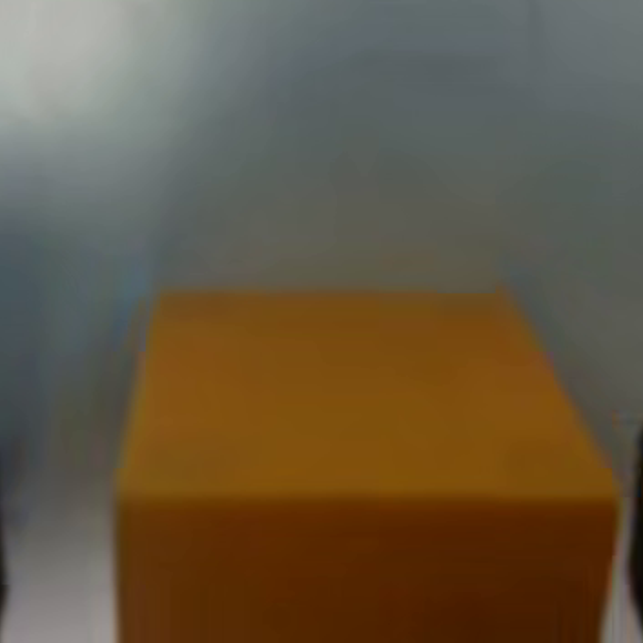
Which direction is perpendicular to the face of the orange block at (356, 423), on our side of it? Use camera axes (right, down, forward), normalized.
[0.03, -0.89, -0.46]
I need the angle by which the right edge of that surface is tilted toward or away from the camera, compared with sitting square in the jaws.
away from the camera by 1 degree
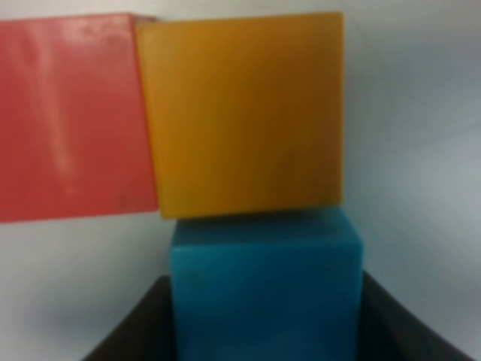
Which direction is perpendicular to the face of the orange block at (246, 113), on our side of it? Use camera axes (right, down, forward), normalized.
[0.09, 0.24, -0.97]
